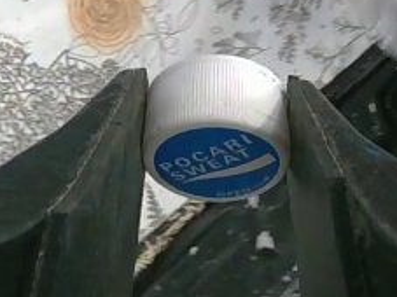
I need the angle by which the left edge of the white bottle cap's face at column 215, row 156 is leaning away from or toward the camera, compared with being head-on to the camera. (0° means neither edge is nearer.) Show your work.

Normal (right, down, forward): x=-0.06, y=0.78, z=-0.62
Result: Away from the camera by 4 deg.

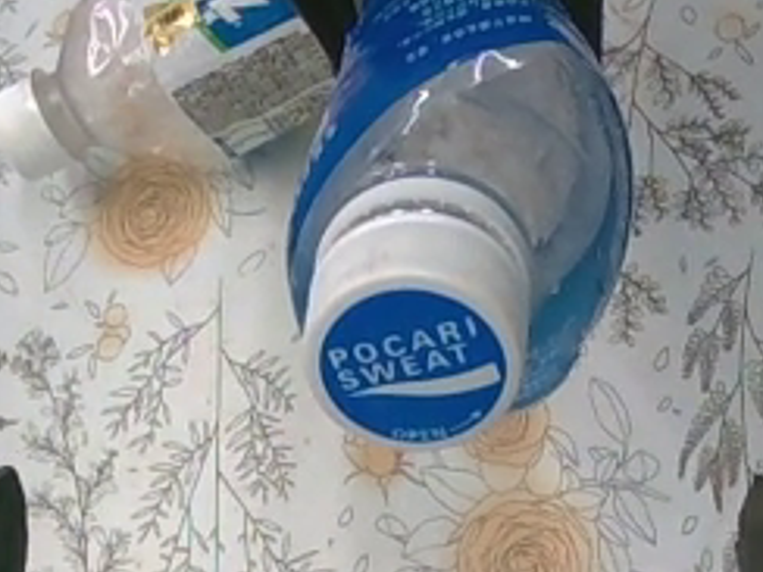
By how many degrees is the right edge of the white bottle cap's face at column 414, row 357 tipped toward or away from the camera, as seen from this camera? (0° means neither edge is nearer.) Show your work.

Normal (right, down, forward): x=-0.10, y=0.52, z=-0.85
Result: Toward the camera by 5 deg.

